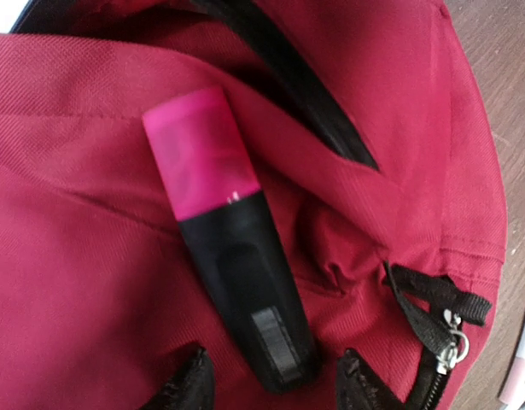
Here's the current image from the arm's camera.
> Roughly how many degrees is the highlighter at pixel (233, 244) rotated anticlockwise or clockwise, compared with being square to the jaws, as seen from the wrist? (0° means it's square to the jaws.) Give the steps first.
Ends: upper (180, 96); lower (294, 388)
Axis, lower to upper (right, down, forward): (-0.33, -0.93, -0.13)
Fingers: (0.04, -0.38, 0.92)
Result: 20 degrees anticlockwise.
